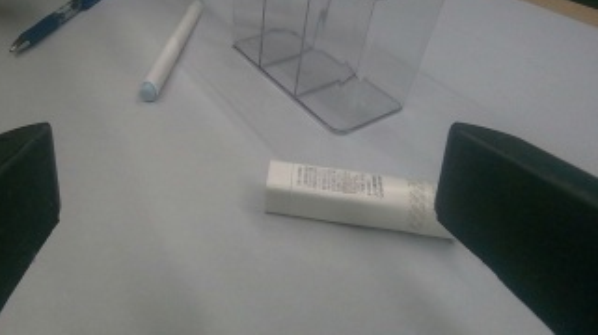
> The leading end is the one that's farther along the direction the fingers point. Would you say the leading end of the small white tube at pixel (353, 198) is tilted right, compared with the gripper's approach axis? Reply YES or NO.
NO
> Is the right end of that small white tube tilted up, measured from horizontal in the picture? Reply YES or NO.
NO
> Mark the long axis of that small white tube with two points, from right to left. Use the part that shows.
(453, 213) and (266, 185)
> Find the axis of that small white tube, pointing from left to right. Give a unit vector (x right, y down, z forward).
(0.99, 0.12, 0.01)
